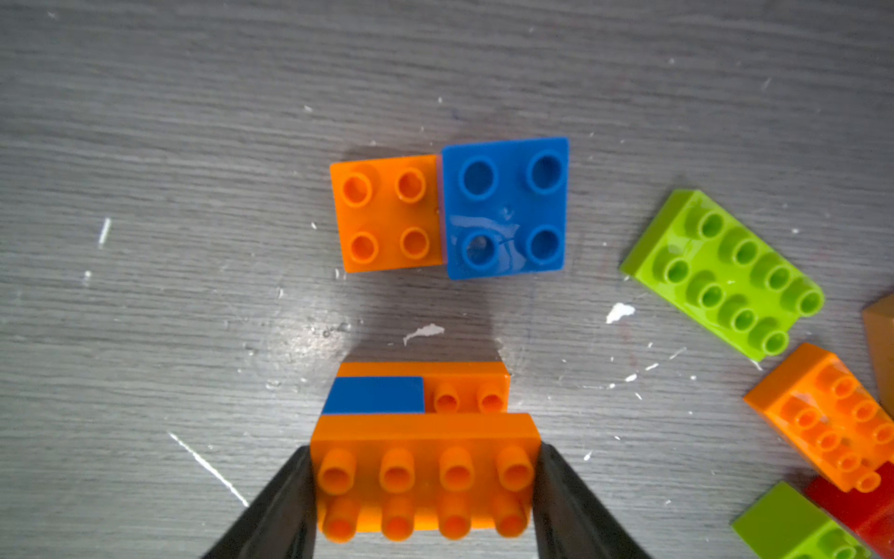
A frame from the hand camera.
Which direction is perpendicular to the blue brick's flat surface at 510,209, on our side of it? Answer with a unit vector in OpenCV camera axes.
x=0.09, y=0.28, z=-0.96
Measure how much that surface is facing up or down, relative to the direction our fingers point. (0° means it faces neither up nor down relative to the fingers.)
Up by 10°.
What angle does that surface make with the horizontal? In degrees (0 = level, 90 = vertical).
1°.
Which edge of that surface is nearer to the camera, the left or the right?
The left edge.
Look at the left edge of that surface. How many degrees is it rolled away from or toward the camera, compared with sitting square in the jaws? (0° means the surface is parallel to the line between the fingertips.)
Toward the camera by 3°.
